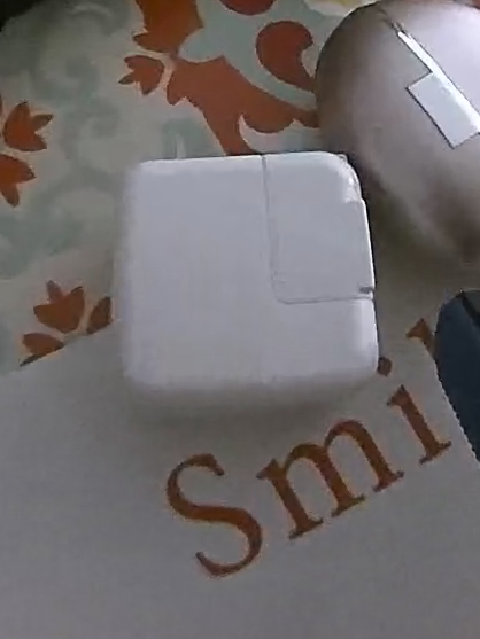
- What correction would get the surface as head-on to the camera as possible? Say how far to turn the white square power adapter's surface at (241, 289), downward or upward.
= turn it downward by 11 degrees
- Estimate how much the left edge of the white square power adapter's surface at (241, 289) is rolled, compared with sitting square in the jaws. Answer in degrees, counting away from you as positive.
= 4
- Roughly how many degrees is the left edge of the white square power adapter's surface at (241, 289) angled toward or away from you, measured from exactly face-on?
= toward me by 1 degree
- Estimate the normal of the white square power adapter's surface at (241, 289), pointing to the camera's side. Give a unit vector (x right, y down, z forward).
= (0.01, -0.15, -0.99)
